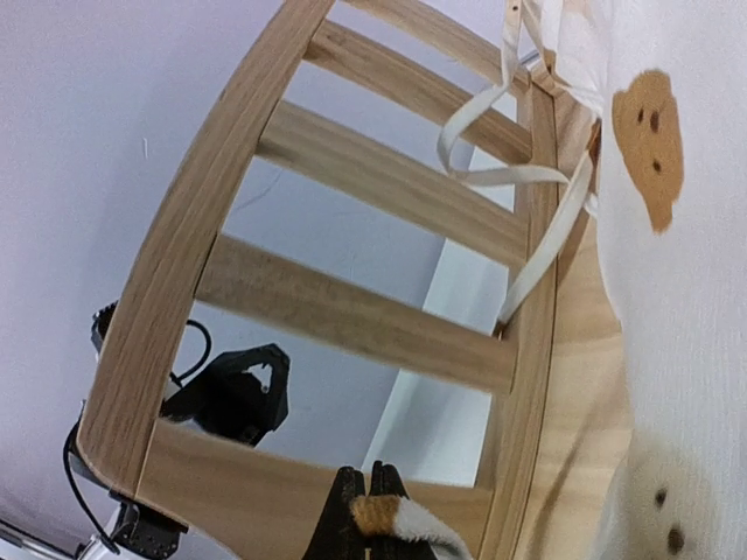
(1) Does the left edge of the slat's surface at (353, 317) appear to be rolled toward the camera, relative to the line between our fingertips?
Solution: yep
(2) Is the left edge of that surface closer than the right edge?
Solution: yep
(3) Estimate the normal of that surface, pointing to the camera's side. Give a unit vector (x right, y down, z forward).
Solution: (0.40, -0.18, -0.90)
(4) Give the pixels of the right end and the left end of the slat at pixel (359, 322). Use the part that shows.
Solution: (514, 374) and (205, 265)
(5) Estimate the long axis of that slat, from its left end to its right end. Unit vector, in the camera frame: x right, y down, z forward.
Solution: (0.88, 0.35, 0.32)
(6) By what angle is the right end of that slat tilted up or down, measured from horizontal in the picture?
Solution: down by 20°
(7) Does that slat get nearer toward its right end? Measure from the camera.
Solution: nope
